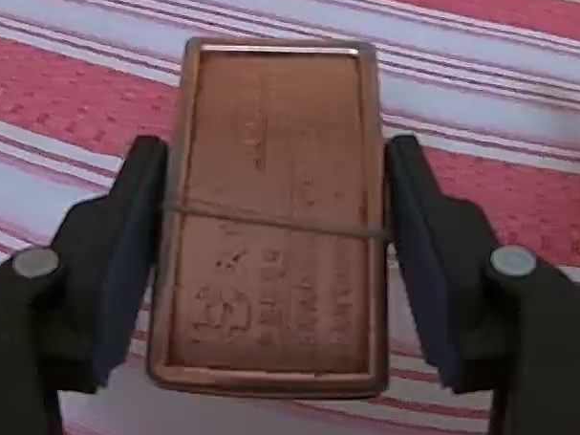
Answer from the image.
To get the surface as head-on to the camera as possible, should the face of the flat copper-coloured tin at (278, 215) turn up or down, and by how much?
Turn it 18 deg down

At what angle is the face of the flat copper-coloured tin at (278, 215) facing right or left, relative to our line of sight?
2 deg right

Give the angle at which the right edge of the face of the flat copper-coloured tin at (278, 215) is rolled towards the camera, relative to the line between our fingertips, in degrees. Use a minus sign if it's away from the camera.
-1

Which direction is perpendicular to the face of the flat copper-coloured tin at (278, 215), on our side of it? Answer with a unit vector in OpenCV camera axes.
(0.05, -0.30, -0.95)

